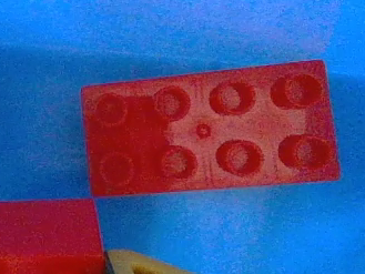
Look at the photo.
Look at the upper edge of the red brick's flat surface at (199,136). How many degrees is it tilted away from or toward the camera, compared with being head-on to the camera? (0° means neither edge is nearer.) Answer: 0°
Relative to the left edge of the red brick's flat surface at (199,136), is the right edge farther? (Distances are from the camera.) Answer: yep
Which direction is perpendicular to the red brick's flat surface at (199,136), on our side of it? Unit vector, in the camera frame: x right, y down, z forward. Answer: [0.19, 0.01, -0.98]
